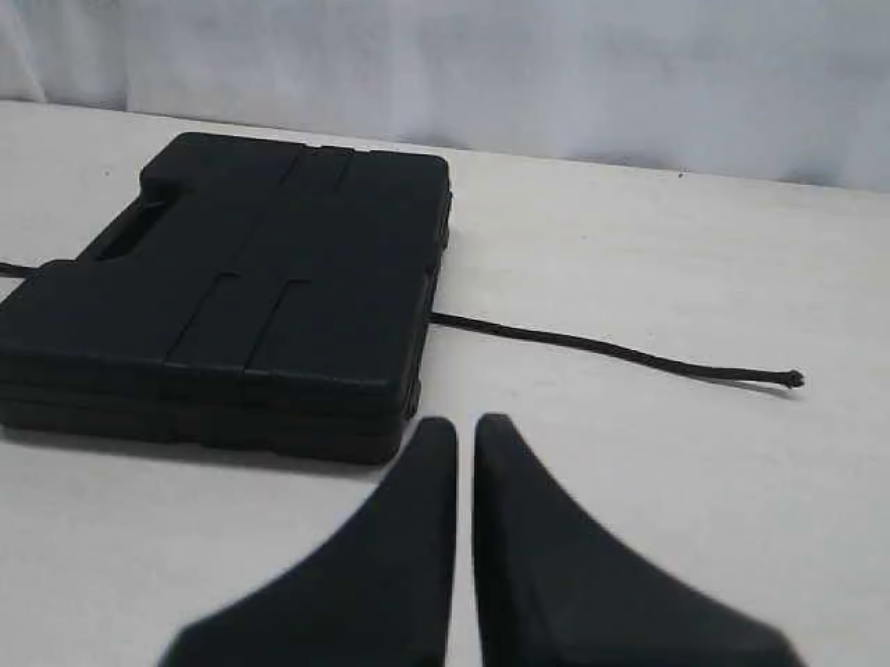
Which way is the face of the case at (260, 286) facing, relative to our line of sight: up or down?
up

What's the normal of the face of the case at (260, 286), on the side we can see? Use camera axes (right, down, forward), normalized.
x=0.06, y=-0.80, z=-0.60

